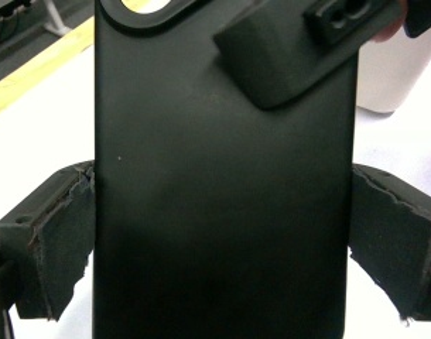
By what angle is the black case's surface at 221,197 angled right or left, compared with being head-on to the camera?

Right by 3°.

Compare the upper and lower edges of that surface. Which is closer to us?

Upper.

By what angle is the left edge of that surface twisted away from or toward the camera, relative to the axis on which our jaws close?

Away by 3°.

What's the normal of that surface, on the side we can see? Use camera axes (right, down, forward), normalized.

(0.03, 0.13, -0.99)

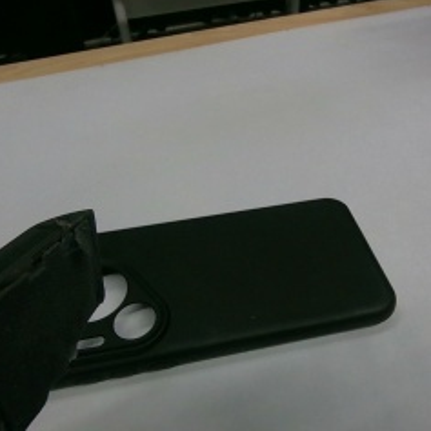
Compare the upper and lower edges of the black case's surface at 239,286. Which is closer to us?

Lower.

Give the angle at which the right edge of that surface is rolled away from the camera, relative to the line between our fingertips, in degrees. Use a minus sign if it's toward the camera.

0

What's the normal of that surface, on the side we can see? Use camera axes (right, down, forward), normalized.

(-0.07, -0.70, -0.71)

